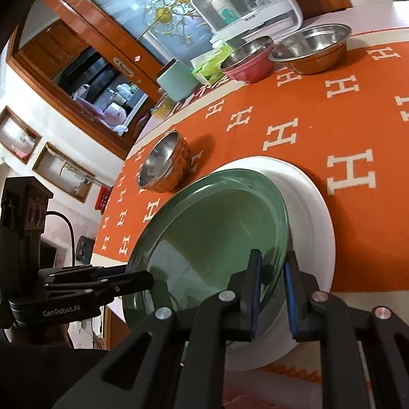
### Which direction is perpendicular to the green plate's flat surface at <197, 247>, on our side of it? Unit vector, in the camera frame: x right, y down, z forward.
(-0.60, -0.51, -0.62)

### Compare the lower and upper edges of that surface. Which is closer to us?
The lower edge

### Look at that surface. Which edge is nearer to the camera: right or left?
The right edge

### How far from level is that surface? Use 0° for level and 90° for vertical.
7 degrees

